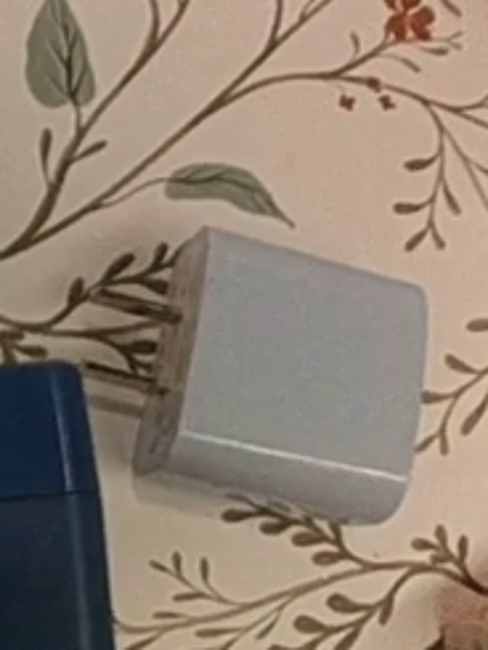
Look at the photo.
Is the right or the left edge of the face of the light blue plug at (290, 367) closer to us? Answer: left
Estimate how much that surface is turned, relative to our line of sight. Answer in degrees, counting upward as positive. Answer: 12
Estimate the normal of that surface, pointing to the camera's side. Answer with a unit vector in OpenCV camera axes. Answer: [0.35, -0.24, -0.91]
